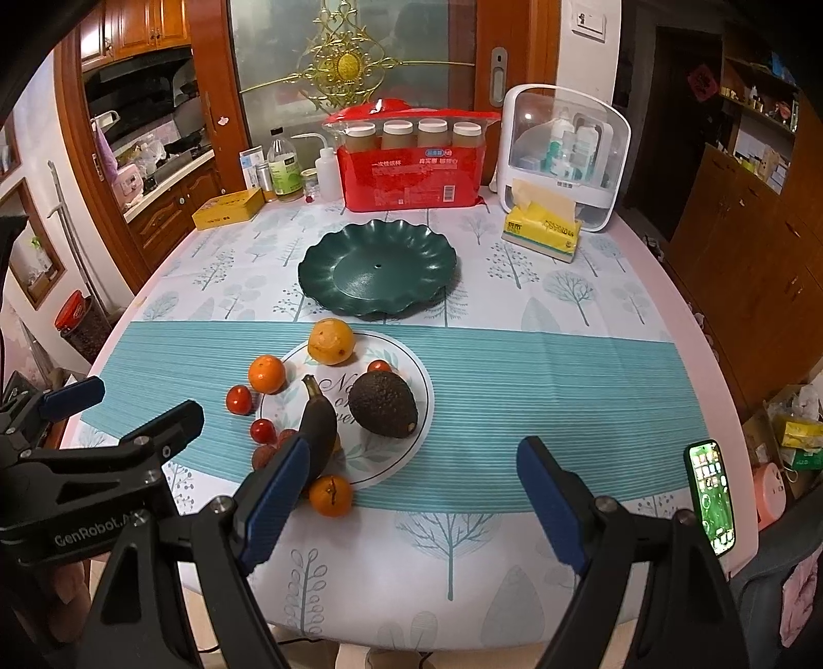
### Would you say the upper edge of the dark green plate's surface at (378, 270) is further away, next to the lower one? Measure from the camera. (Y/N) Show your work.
Normal (right, down, forward): [-0.03, -0.64, -0.77]
Result: Y

